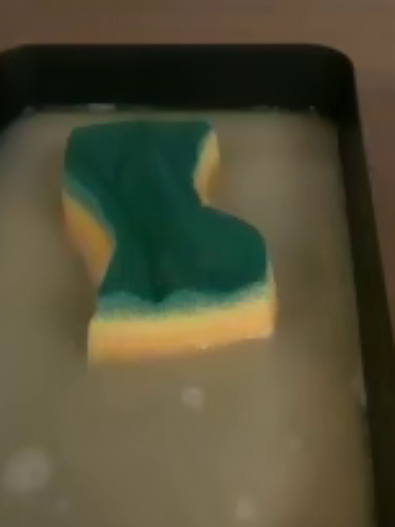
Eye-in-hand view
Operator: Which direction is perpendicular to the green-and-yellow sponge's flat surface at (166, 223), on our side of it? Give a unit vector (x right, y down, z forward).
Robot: [-0.05, -0.72, -0.70]
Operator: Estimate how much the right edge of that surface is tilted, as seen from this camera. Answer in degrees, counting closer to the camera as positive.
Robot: 6
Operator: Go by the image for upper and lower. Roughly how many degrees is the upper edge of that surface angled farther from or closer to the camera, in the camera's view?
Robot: 49° farther from the camera
